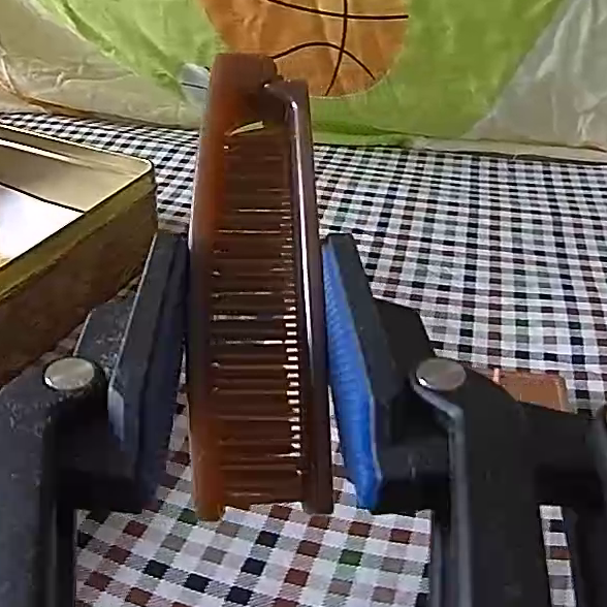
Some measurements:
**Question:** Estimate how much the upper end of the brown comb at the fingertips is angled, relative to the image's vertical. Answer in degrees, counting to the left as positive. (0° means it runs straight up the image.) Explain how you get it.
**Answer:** Ends: upper <250, 54>; lower <267, 518>
Result: 2

